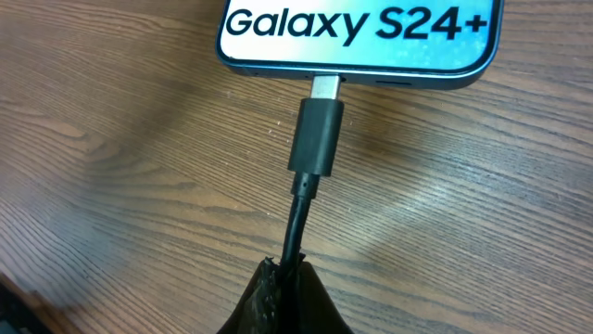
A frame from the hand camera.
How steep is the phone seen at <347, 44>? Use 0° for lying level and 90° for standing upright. 4°
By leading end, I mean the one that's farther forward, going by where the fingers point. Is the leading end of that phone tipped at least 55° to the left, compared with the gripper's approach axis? Yes
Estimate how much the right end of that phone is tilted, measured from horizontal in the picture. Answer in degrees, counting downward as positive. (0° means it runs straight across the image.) 2
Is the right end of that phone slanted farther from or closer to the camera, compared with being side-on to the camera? Closer
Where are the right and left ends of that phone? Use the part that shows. <496, 51> and <216, 39>
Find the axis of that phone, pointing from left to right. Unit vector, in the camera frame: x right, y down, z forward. [0.94, 0.17, -0.30]
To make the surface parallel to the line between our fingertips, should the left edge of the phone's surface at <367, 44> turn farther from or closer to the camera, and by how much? Turn it closer to the camera by 17°
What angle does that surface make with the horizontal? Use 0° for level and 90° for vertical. 5°
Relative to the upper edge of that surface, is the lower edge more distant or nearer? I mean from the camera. Nearer
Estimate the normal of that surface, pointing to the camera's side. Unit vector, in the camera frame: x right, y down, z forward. [-0.28, -0.13, -0.95]
